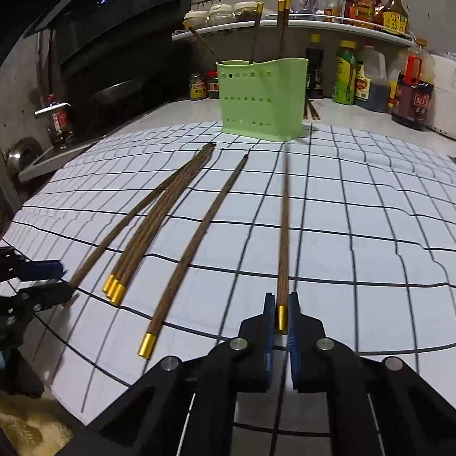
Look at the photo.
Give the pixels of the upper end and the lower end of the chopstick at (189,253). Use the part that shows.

(248,154) and (143,357)

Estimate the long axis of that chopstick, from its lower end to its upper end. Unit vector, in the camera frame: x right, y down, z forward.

[0.31, -0.67, 0.68]

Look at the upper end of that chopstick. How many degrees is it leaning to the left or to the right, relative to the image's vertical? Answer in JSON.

{"direction": "right", "degrees": 27}

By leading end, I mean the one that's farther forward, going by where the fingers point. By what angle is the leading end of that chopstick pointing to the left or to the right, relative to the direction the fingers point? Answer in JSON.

{"direction": "right", "degrees": 10}

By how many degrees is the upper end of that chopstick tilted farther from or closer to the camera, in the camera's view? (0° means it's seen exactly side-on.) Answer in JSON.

{"direction": "farther", "degrees": 44}

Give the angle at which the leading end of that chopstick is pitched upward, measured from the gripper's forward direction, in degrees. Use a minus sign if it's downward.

32

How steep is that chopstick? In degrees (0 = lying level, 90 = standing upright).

0 deg

